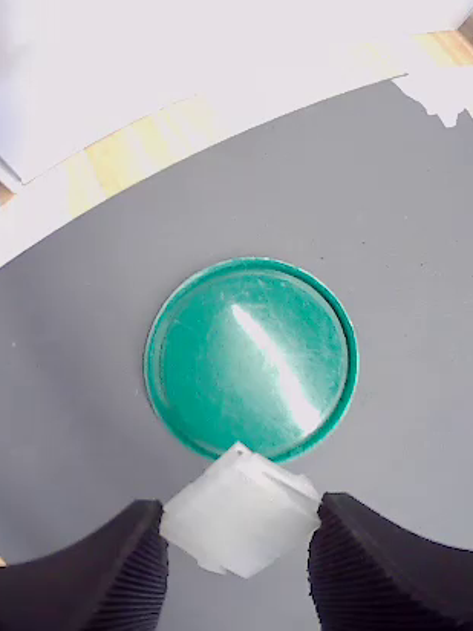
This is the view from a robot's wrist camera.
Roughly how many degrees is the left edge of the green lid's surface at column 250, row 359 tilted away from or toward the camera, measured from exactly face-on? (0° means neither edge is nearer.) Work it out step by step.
Normal (right, down, forward): [0.07, -0.11, -0.99]
Result: 6 degrees toward the camera.
